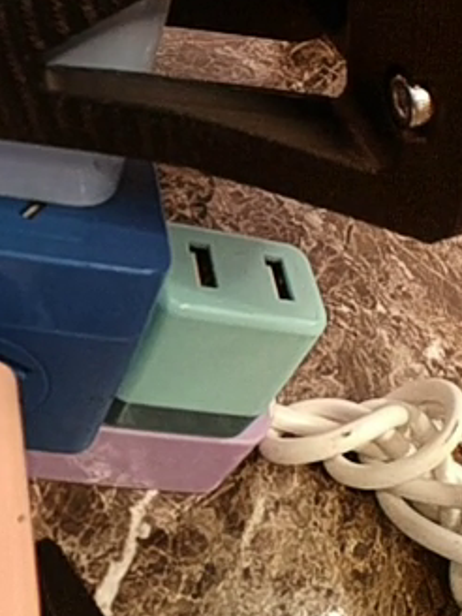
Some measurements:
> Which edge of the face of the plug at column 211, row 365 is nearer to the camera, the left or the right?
left
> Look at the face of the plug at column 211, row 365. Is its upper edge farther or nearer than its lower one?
nearer
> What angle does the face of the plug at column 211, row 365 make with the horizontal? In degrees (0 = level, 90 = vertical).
87°
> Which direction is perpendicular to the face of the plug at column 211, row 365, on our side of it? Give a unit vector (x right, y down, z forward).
[0.16, 0.73, -0.66]
